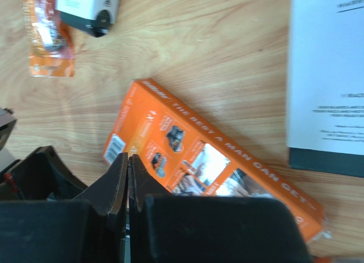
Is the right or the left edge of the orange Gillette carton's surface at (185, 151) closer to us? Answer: Right
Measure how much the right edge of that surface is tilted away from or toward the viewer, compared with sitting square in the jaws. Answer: Toward by 40 degrees
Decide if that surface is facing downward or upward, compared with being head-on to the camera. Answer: Down
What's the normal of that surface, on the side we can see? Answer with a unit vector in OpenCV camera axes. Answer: (-0.47, 0.21, -0.86)
